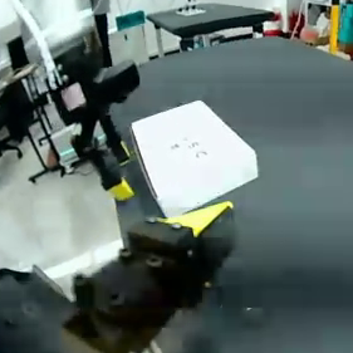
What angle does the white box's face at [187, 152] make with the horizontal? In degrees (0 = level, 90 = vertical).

1 deg

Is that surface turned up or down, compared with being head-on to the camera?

up

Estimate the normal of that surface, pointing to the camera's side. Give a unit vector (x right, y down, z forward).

x=-0.26, y=-0.73, z=-0.63

